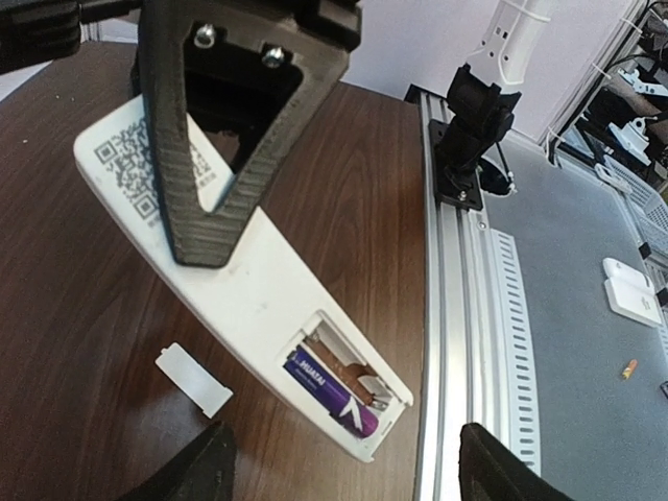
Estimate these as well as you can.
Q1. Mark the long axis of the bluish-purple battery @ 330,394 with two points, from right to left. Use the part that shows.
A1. 372,433 and 290,354

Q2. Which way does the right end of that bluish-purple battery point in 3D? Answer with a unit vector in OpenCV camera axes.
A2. [0.62, 0.76, 0.18]

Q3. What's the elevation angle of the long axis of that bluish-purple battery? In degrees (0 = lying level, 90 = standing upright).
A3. 27 degrees

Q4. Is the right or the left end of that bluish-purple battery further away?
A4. right

